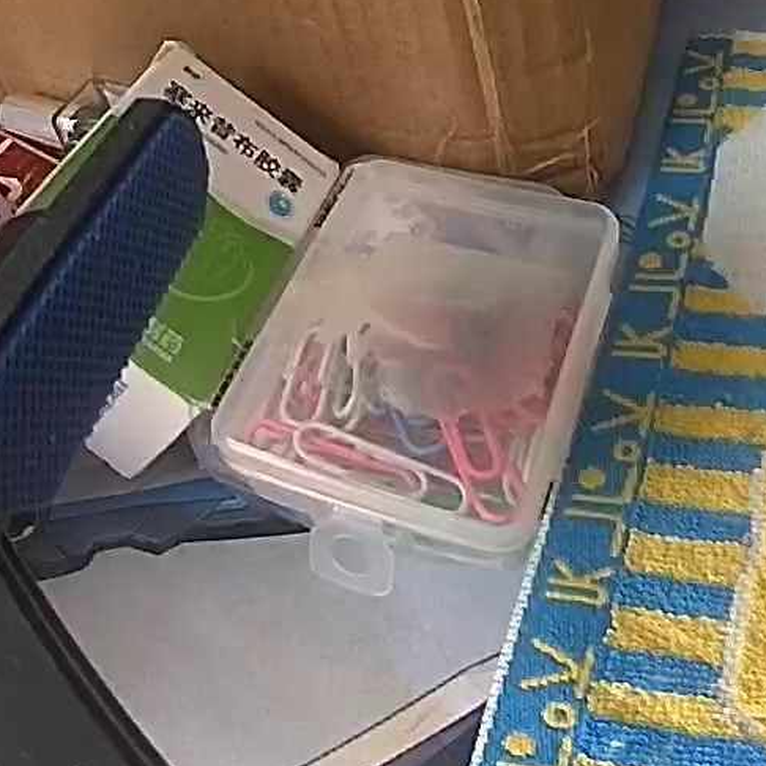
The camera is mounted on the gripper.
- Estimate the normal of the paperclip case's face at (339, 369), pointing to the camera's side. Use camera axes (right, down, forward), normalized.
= [-0.31, -0.57, -0.77]
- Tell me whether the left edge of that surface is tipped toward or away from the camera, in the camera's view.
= away
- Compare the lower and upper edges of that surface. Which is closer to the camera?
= lower
